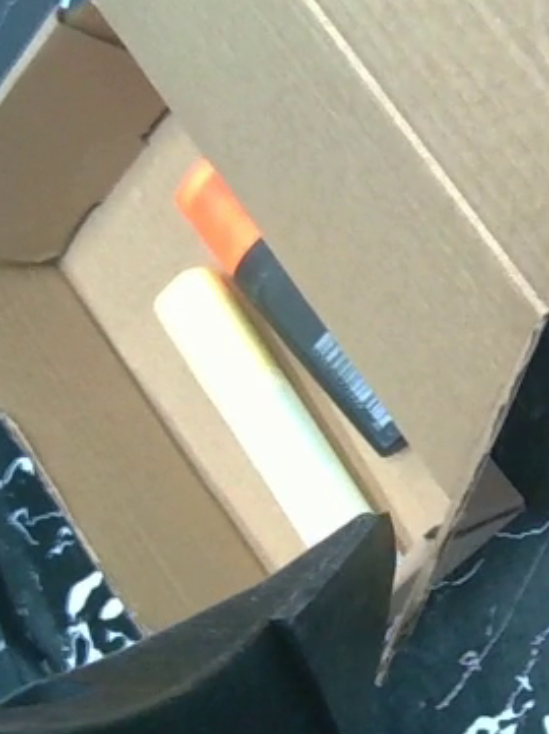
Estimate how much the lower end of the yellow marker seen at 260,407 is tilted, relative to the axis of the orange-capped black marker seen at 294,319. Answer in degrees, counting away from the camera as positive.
1
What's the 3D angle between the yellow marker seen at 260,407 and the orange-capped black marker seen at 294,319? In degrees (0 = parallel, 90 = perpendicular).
4°
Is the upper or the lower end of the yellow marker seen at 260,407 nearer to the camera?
lower
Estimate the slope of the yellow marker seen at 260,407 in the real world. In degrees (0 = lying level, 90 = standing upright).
11°
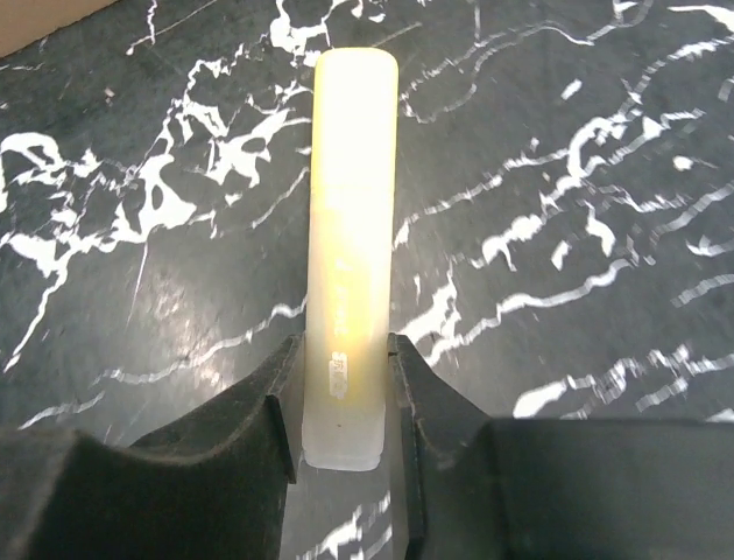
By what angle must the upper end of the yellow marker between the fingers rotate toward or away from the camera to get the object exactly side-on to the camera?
turn it away from the camera by 2°
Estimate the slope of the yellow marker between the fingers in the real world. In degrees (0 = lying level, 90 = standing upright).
0°
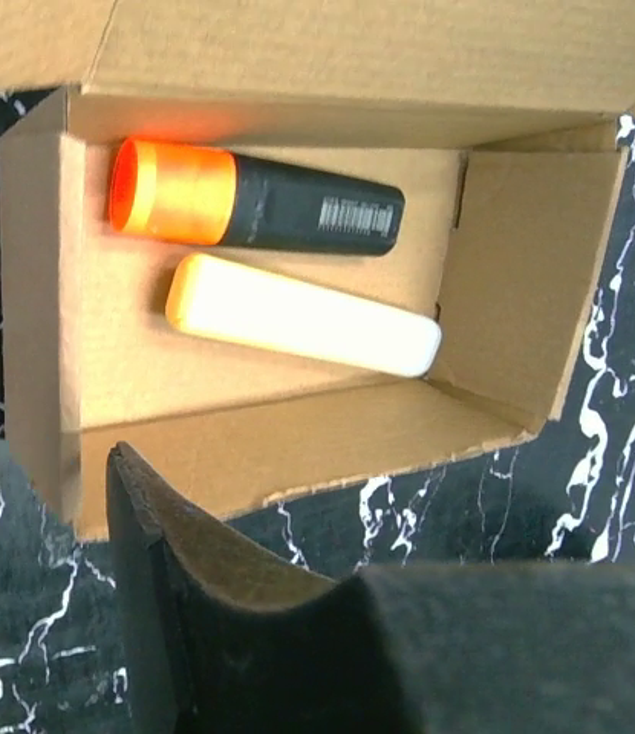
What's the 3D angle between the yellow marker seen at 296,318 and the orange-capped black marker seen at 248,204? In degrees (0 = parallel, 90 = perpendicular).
8°
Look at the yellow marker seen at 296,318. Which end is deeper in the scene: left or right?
right
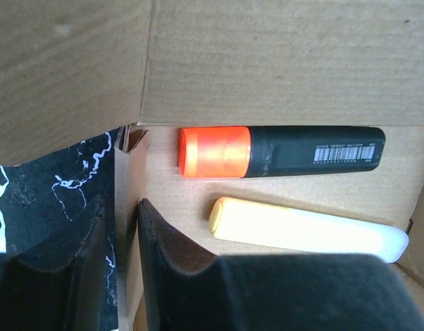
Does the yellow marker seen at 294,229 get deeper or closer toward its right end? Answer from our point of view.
deeper
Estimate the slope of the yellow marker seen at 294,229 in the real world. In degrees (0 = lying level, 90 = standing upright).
1°
